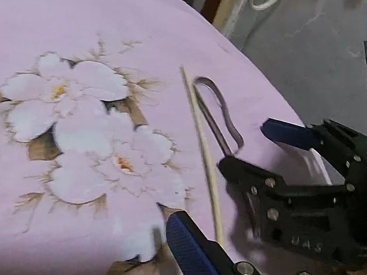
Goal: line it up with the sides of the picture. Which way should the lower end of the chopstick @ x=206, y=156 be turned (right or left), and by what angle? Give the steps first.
Ends: lower x=219, y=247; upper x=181, y=66
Result: Turn it left by 12°.
